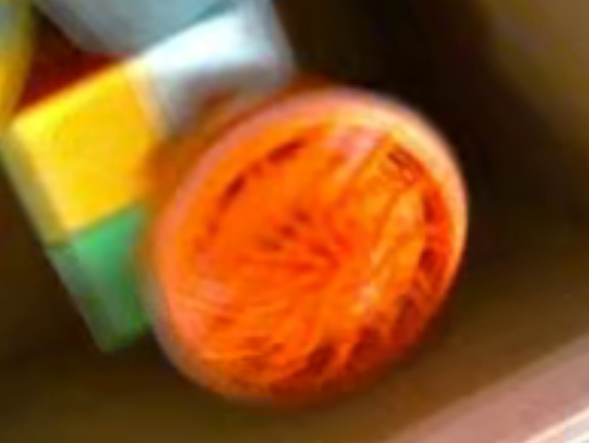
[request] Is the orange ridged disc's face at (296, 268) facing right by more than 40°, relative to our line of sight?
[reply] Nope
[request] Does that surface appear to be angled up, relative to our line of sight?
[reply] Nope
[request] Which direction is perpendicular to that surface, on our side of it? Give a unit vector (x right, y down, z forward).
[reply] x=0.30, y=0.11, z=-0.95
